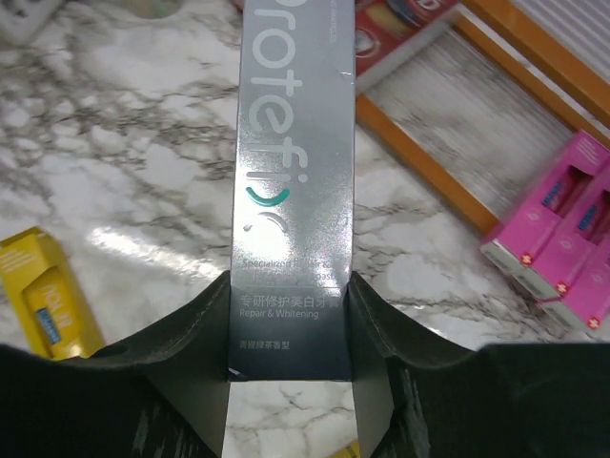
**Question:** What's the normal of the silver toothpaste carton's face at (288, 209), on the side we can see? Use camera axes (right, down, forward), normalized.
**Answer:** (0.09, -0.16, -0.98)

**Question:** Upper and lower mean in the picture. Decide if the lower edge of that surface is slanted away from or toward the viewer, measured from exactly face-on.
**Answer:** Toward the viewer

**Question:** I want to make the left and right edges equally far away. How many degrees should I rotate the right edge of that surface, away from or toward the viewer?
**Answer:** Turn it toward the viewer by 3 degrees

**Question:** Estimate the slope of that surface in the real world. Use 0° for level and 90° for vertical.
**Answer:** 5 degrees

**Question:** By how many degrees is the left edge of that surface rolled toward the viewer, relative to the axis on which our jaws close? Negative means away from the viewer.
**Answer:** 6

